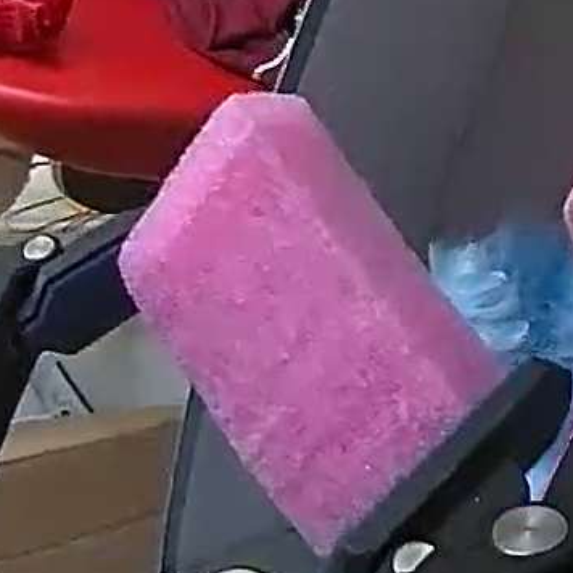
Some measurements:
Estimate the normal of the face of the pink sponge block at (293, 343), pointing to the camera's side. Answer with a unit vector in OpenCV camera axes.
(-0.58, 0.13, -0.81)
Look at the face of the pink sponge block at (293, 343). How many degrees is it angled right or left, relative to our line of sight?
35° left.
